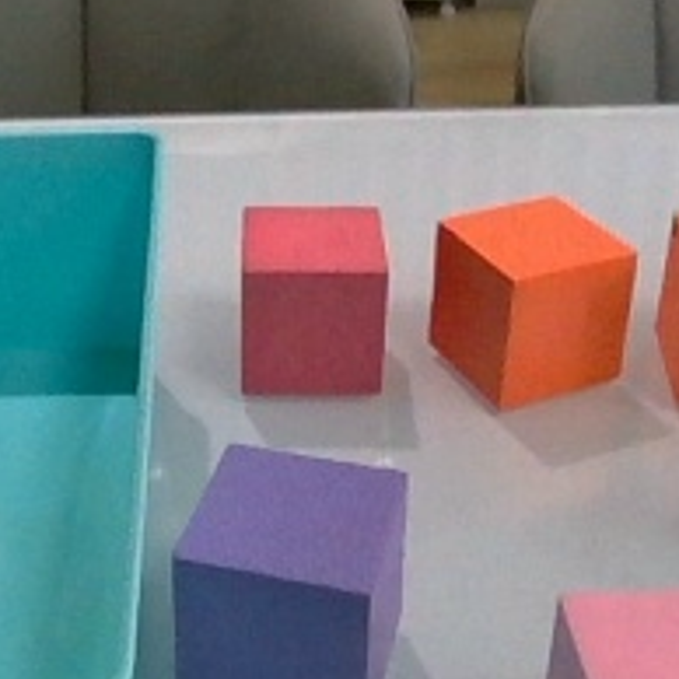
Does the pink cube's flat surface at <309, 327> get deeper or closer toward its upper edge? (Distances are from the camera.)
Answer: Closer
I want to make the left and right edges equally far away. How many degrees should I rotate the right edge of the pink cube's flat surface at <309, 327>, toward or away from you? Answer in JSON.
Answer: {"turn": "toward", "degrees": 2}
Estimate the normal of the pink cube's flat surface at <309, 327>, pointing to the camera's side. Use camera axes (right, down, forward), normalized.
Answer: [0.05, 0.52, -0.85]
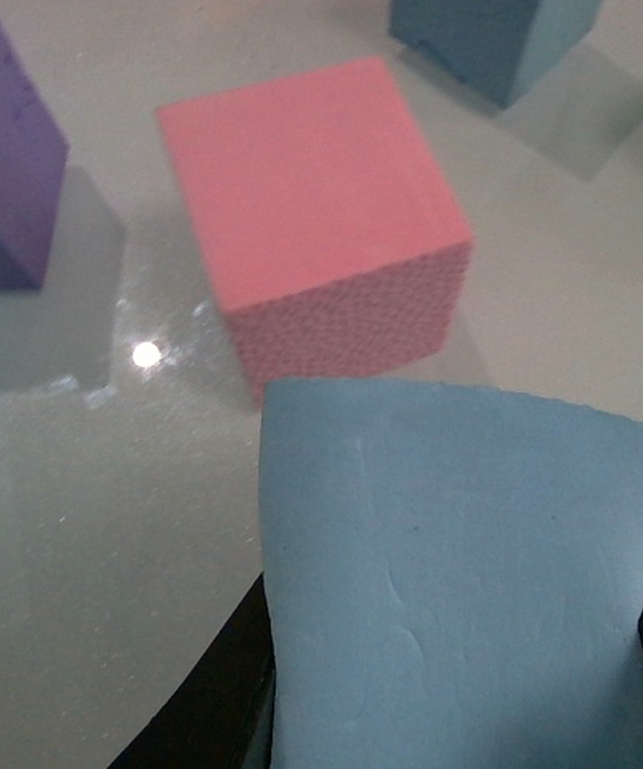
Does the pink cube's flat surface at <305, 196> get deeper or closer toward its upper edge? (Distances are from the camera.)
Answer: Deeper
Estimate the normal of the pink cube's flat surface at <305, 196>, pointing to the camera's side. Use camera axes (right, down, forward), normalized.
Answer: [-0.03, -0.40, -0.92]
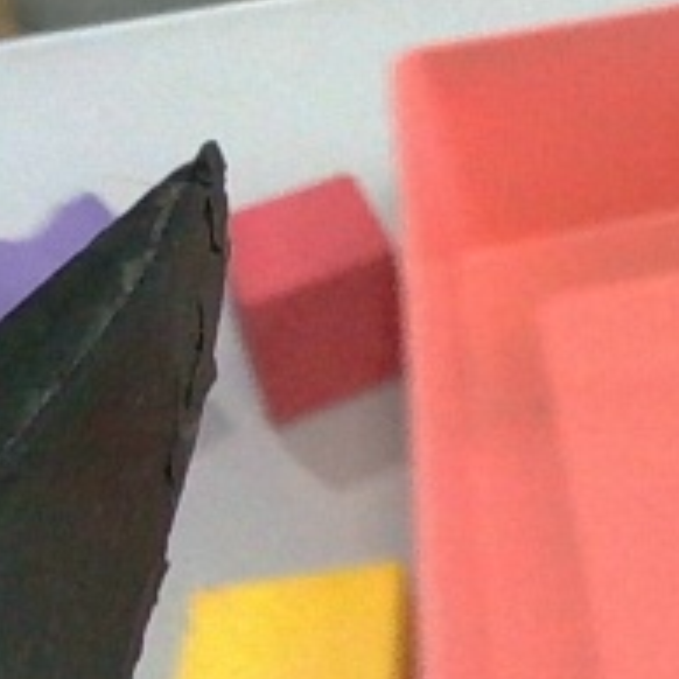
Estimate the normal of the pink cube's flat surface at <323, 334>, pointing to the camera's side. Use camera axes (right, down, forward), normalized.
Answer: [0.27, 0.61, -0.74]
